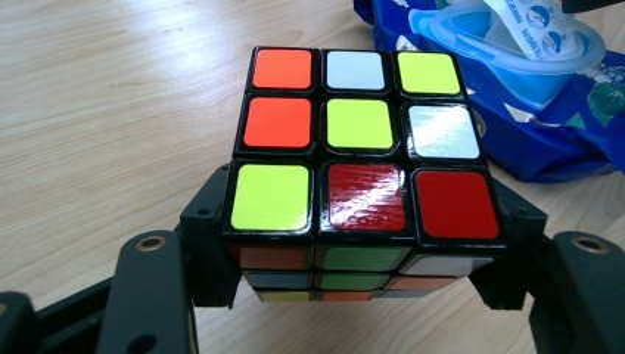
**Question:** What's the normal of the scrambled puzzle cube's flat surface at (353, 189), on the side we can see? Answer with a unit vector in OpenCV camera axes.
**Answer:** [0.02, -0.46, -0.89]

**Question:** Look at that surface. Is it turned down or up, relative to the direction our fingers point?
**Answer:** up

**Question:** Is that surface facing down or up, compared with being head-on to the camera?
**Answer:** up

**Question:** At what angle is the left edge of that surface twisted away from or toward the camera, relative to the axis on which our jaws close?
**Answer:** 1 deg toward

